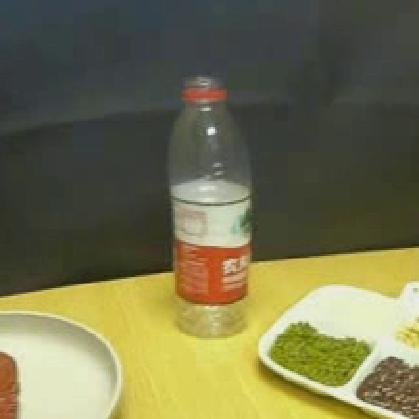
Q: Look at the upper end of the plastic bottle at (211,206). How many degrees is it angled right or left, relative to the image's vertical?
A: left by 2°
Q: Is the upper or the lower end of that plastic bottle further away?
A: lower
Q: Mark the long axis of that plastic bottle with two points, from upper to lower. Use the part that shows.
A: (203,77) and (210,336)
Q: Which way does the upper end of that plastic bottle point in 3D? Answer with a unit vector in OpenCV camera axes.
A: x=0.00, y=-0.99, z=-0.14
